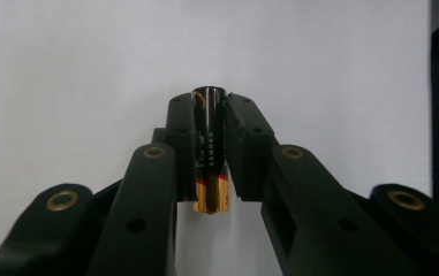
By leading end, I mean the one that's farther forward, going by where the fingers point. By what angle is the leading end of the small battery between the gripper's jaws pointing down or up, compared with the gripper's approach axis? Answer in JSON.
{"direction": "up", "degrees": 67}
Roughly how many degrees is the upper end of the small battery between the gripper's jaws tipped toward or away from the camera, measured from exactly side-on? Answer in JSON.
{"direction": "away", "degrees": 3}
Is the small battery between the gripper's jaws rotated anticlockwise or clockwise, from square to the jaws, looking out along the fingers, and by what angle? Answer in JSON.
{"direction": "anticlockwise", "degrees": 2}
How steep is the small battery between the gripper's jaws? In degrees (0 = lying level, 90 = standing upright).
5°
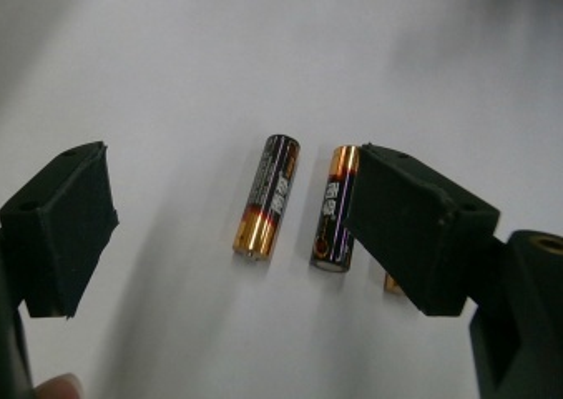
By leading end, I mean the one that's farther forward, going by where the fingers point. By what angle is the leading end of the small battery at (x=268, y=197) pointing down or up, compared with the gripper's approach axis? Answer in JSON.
{"direction": "up", "degrees": 52}
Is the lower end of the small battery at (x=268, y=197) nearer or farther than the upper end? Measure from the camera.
Nearer
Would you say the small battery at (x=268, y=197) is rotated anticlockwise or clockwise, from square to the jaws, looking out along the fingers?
Clockwise
